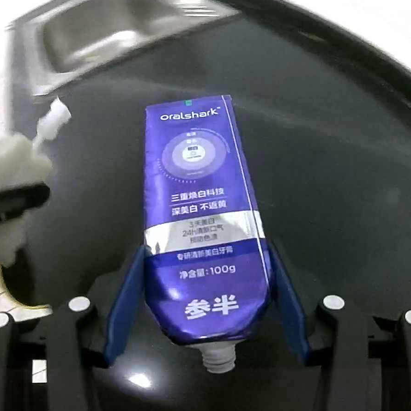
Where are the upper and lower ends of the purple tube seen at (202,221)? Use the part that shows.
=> (188,99) and (218,343)
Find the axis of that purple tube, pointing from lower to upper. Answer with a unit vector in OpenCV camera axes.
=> [-0.11, -0.85, 0.51]
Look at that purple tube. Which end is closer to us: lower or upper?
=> lower
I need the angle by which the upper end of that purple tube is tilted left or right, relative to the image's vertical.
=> 7 deg left
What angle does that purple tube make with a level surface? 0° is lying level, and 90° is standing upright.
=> 3 deg
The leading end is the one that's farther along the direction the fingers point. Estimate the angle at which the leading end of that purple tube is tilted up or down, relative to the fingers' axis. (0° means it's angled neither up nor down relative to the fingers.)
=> 39 deg up
